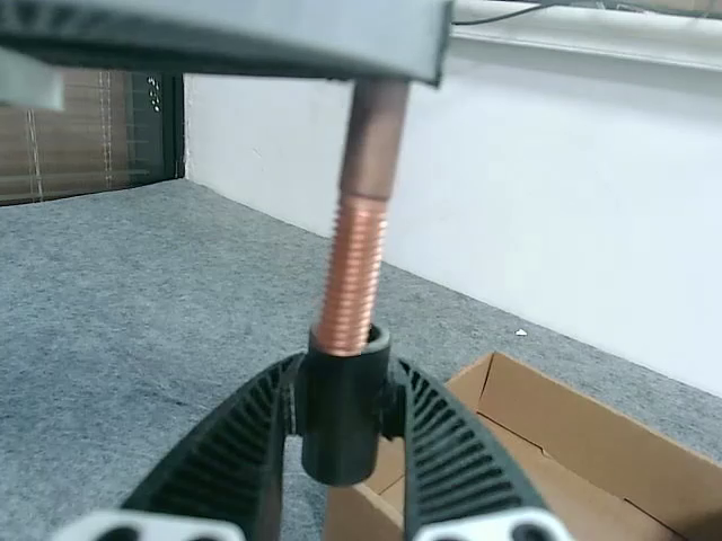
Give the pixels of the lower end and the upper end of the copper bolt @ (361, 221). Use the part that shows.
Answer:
(340, 356) and (382, 77)
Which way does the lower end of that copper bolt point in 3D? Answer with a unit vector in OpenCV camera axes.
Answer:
[-0.14, 0.89, 0.44]
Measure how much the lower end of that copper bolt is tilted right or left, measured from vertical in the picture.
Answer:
9° left
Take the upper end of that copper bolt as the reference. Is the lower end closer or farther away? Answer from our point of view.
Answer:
farther away
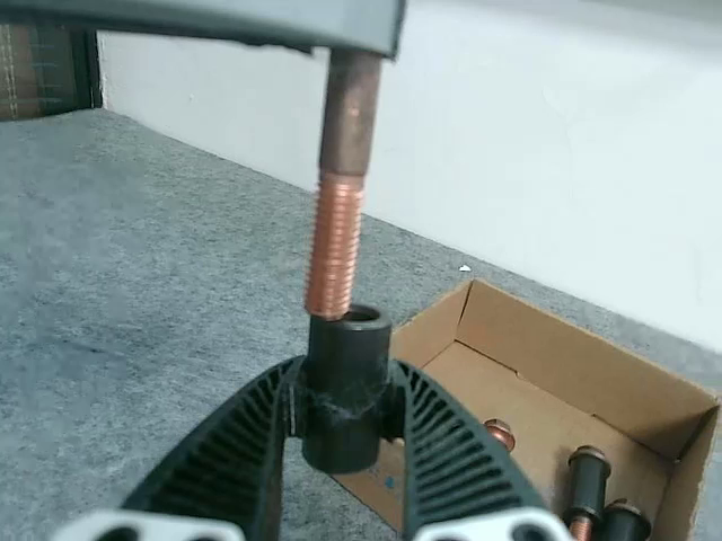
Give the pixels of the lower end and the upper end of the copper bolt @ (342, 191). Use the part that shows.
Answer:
(328, 319) and (356, 51)
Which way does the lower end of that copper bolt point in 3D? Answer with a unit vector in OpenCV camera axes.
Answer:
[-0.12, 0.93, 0.35]
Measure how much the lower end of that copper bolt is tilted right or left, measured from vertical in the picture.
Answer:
6° left
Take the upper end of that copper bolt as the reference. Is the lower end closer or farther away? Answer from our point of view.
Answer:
farther away
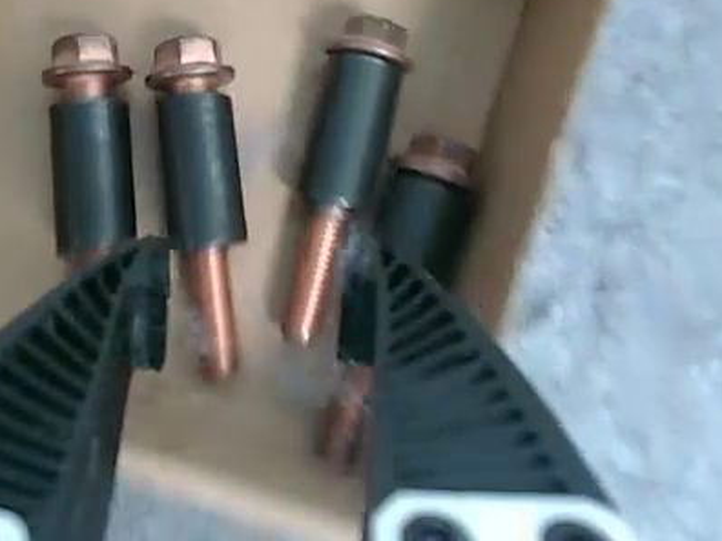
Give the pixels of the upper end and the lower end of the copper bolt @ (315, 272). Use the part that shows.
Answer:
(333, 203) and (297, 344)
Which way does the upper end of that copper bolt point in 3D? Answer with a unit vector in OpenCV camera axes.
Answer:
[0.26, -0.97, -0.05]
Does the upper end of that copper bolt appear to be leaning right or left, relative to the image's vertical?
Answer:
right
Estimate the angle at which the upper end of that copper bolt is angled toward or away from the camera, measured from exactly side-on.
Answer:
4° toward
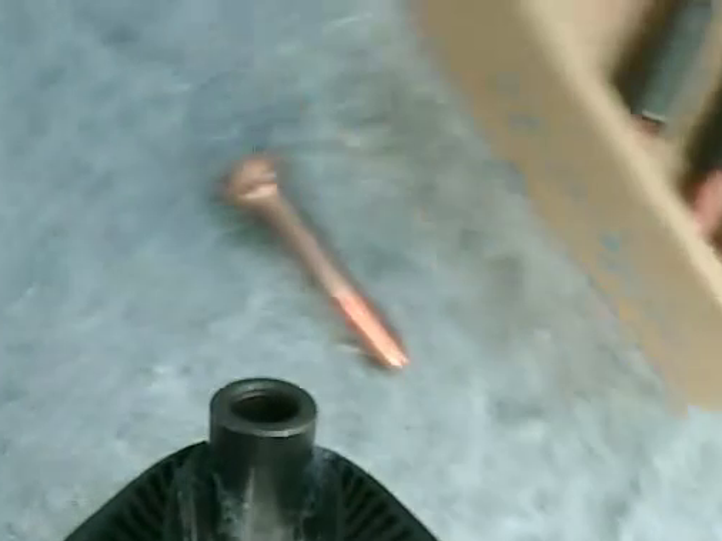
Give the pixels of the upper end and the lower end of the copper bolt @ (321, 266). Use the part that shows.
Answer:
(239, 162) and (402, 366)
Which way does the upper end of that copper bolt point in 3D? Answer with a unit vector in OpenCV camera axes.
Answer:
[-0.62, -0.78, -0.10]
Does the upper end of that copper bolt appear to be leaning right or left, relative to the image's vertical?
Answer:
left
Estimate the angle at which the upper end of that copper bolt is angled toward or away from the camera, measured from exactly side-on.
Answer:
3° toward
